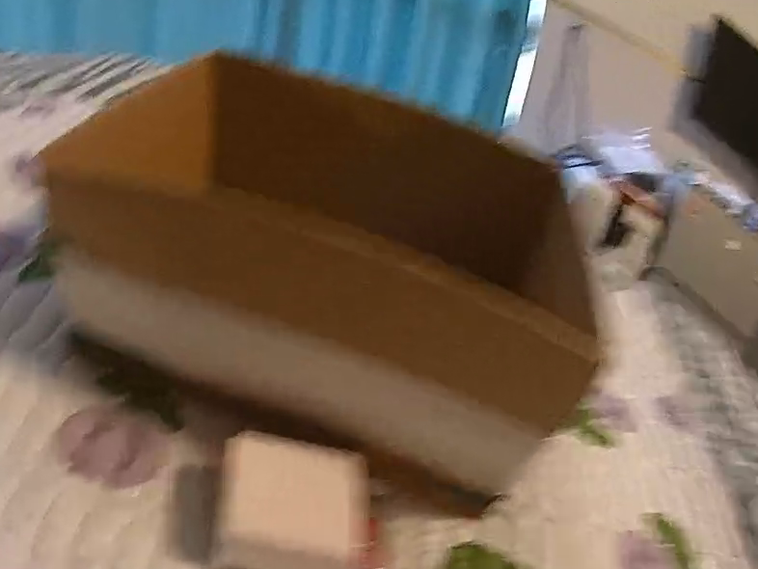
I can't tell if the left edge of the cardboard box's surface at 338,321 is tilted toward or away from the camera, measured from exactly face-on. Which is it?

away

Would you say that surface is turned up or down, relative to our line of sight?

down

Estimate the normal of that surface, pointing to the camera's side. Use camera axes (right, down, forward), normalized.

(-0.14, 0.52, -0.84)

